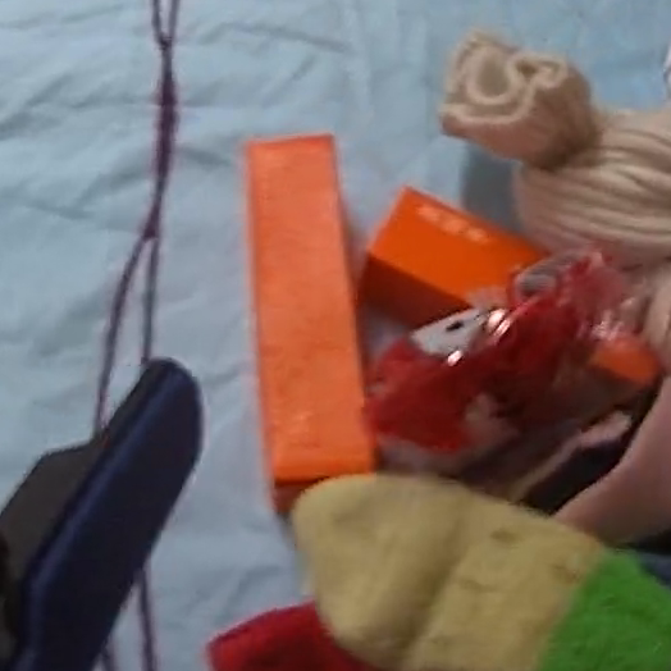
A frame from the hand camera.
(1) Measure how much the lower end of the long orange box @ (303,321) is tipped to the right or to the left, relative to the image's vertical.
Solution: right by 7 deg
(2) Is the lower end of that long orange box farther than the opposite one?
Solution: no
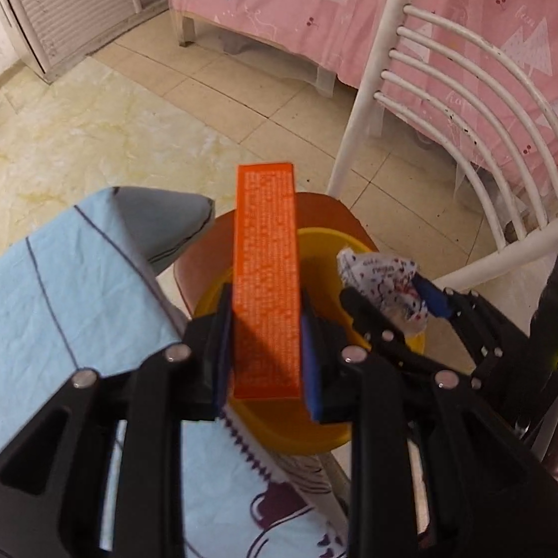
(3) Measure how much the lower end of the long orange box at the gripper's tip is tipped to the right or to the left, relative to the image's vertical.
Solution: 0 deg
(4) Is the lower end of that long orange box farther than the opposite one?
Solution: no
